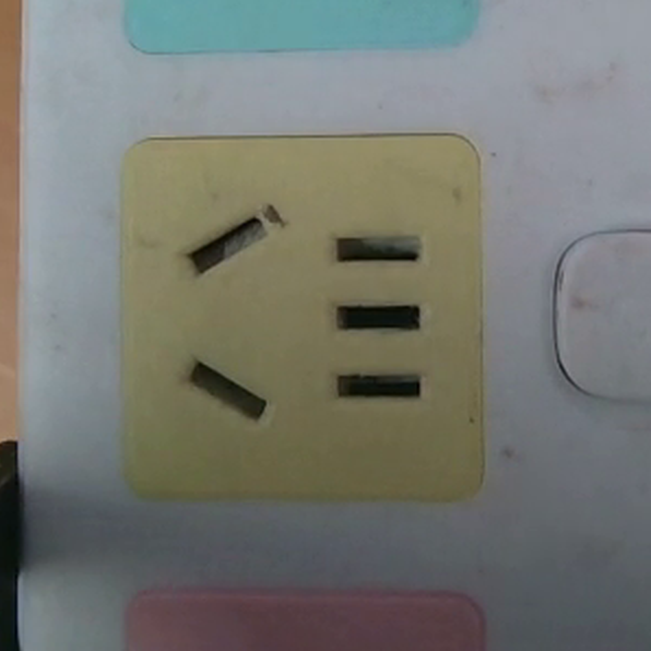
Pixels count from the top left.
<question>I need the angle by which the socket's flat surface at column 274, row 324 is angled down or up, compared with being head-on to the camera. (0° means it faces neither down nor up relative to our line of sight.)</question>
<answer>6 degrees down</answer>
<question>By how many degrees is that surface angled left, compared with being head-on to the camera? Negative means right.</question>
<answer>12</answer>
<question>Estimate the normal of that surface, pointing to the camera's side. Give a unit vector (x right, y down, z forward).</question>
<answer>x=-0.14, y=0.10, z=-0.98</answer>
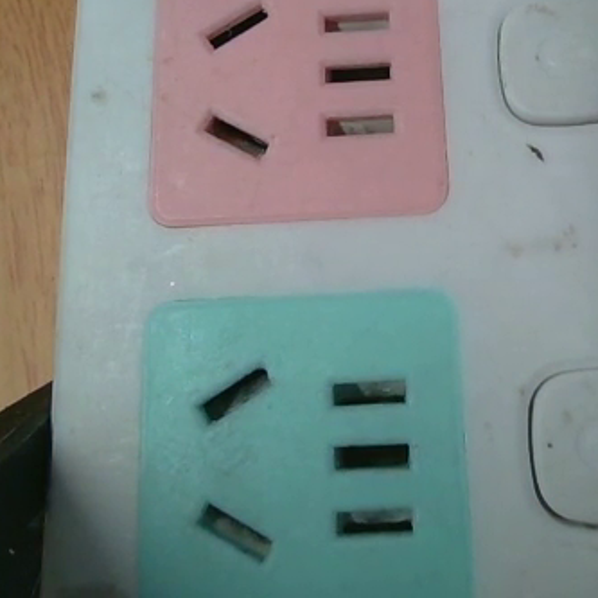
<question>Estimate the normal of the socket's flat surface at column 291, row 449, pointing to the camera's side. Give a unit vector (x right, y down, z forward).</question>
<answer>x=-0.20, y=-0.03, z=-0.98</answer>
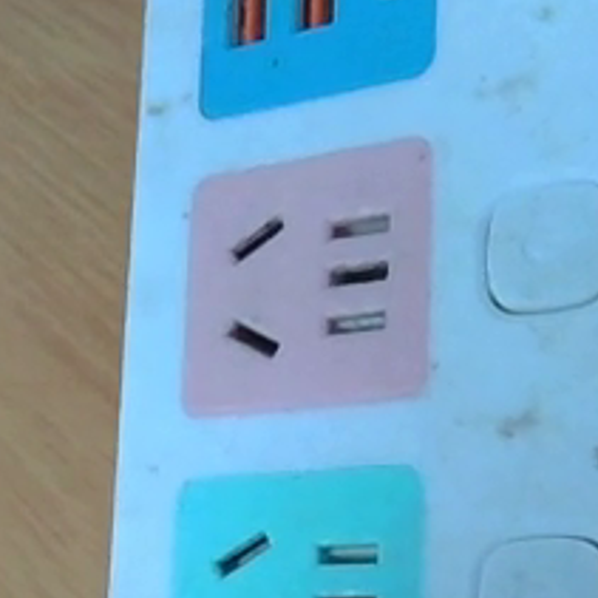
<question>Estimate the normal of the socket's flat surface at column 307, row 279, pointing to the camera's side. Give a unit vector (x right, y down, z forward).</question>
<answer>x=-0.40, y=-0.37, z=-0.84</answer>
